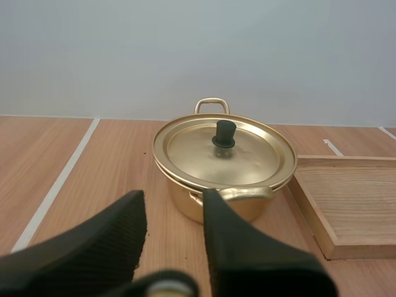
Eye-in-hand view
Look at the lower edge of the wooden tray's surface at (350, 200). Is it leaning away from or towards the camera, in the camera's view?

towards the camera

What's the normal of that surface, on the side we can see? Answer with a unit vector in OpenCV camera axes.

(0.06, -0.83, -0.55)

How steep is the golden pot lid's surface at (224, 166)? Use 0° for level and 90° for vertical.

1 degree

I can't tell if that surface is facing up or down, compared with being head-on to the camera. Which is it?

up

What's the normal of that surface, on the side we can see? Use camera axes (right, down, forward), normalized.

(0.07, -0.84, -0.53)

